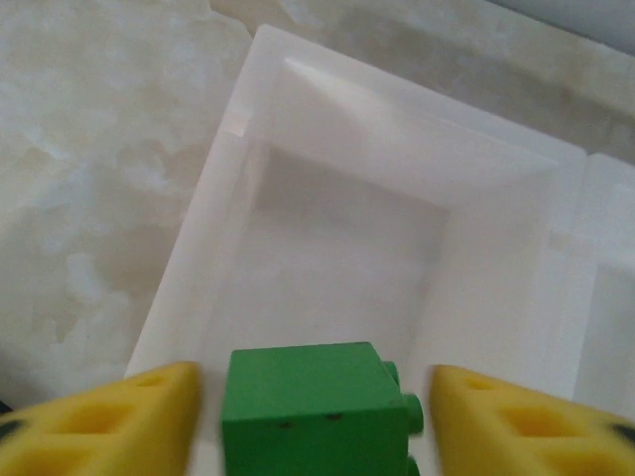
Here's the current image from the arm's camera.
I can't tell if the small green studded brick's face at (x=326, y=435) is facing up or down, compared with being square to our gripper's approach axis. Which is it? up
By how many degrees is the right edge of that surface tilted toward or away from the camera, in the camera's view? 5 degrees away
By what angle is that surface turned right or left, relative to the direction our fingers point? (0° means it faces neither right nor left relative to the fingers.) 2 degrees right
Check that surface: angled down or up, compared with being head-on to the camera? down
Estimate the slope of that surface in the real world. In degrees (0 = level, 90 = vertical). 14 degrees
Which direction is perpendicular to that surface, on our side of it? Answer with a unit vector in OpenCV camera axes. (0.05, 0.10, -0.99)
